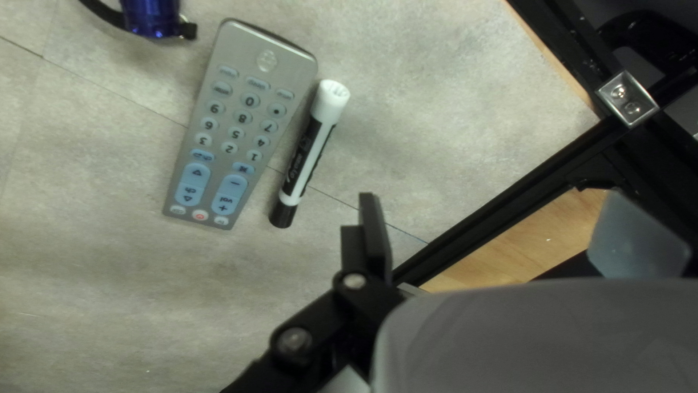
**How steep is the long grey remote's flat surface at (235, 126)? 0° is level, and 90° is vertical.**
4 deg.

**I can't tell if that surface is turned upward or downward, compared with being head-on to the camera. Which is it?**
Downward.

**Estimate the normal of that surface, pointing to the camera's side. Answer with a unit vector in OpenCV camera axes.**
x=0.05, y=0.75, z=-0.66

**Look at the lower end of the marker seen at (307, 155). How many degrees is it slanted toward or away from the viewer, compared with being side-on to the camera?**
40 deg away from the viewer.

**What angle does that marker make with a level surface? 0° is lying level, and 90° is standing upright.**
2 deg.

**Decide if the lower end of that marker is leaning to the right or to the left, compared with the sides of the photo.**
To the left.

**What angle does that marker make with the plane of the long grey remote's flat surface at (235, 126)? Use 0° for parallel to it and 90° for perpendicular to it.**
2 deg.

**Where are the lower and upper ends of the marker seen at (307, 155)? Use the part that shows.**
(276, 226) and (338, 82)

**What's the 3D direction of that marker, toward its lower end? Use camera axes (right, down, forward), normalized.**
x=-0.38, y=0.65, z=0.66

